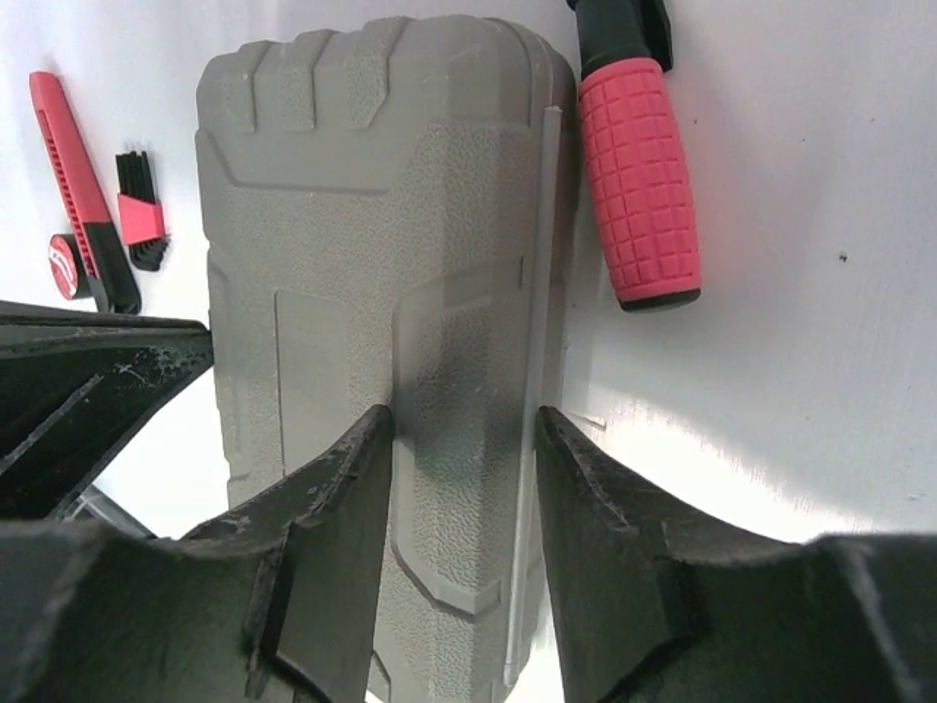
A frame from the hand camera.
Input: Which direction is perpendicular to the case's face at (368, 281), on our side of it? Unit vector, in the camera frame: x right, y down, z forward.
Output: (-0.59, 0.22, -0.78)
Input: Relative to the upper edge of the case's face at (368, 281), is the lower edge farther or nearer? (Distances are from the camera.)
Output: farther
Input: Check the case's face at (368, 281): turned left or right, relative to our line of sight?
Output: left
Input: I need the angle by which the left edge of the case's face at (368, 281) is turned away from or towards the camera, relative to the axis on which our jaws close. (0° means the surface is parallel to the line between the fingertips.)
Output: away by 36 deg
